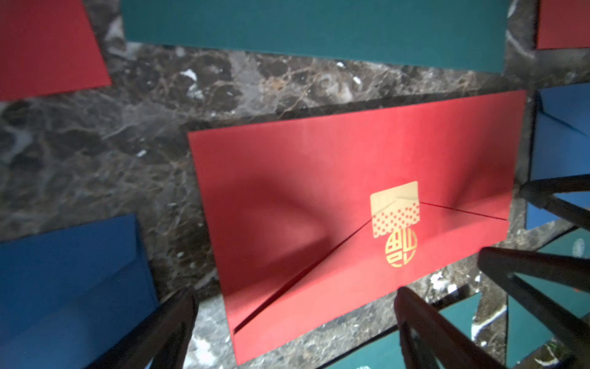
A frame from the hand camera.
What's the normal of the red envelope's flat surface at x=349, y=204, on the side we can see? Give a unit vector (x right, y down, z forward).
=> [0.35, 0.19, -0.92]
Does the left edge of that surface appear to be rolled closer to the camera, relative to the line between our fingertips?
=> yes
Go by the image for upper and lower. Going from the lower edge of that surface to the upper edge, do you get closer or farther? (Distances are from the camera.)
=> closer
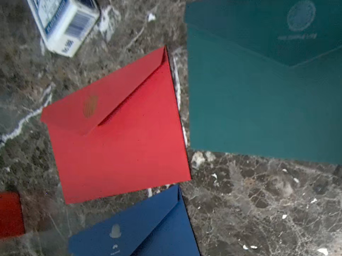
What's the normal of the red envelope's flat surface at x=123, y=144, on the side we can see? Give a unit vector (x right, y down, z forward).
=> [-0.81, -0.04, -0.59]
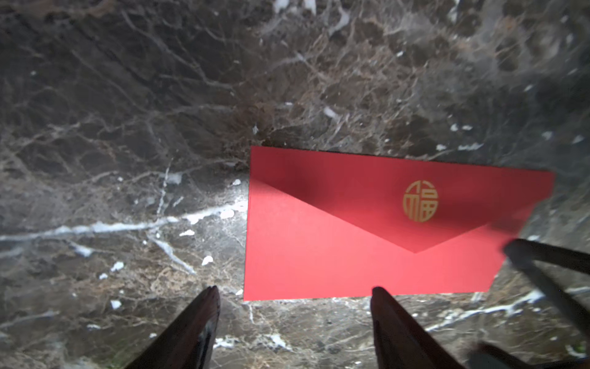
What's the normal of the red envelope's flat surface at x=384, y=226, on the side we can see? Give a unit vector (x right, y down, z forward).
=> [0.15, 0.39, -0.91]
